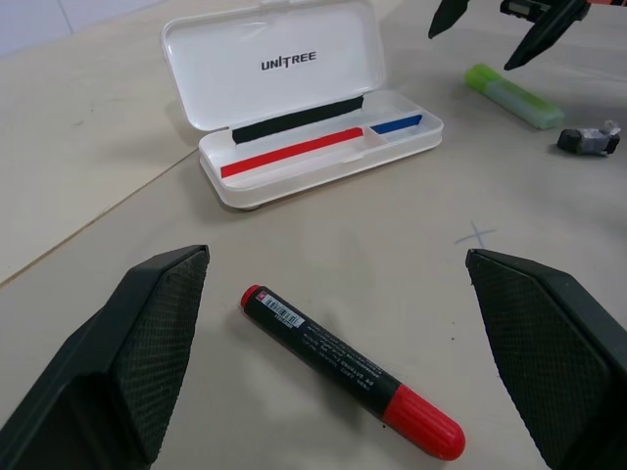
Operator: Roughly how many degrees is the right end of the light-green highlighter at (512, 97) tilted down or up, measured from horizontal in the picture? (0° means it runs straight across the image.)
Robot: down by 31°
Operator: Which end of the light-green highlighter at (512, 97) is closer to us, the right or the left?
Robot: right
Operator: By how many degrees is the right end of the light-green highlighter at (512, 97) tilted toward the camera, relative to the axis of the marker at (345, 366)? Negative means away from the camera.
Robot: 24
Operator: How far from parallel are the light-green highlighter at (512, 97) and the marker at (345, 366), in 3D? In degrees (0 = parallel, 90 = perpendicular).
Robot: 27°
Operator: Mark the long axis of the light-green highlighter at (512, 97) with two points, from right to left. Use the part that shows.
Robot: (558, 125) and (468, 70)
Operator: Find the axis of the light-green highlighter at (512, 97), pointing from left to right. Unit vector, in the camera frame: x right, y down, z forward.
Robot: x=0.42, y=0.67, z=-0.62
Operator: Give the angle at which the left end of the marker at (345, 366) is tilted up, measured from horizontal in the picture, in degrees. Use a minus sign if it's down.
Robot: 36
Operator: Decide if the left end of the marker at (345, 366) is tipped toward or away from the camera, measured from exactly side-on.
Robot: away
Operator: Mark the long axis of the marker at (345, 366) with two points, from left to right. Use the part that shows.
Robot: (245, 292) and (462, 451)
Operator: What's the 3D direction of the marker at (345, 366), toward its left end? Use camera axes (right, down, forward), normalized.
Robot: x=-0.78, y=-0.46, z=0.42
